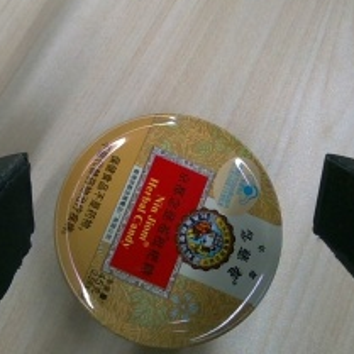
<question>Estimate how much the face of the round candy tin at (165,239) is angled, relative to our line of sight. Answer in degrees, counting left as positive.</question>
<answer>-8</answer>
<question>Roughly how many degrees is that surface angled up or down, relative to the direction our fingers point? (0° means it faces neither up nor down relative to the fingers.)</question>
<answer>up by 30°</answer>
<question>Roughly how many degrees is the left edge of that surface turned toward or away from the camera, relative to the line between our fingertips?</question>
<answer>toward the camera by 5°</answer>
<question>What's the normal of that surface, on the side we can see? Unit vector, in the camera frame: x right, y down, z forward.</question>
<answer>[0.17, -0.15, -0.97]</answer>
